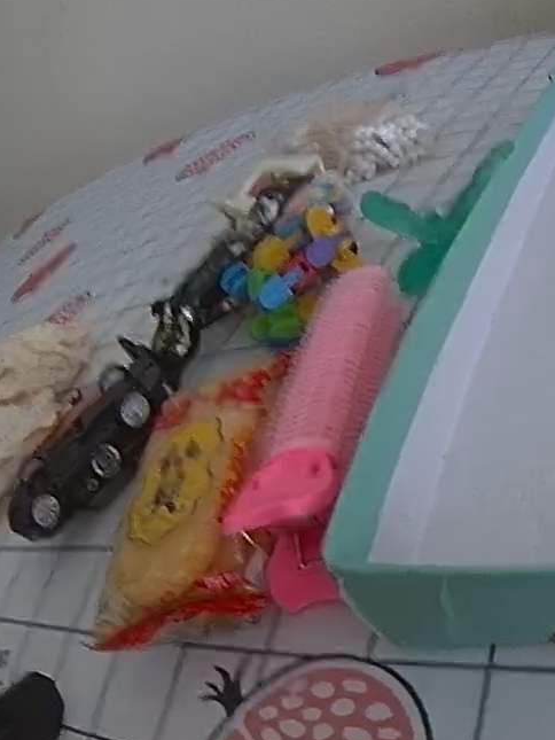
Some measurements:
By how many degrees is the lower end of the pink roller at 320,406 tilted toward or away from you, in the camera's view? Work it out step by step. Ends: lower 272,548; upper 379,268
Axis, upper to lower (right, down, forward): (-0.30, 0.59, -0.75)
Result: 50° toward
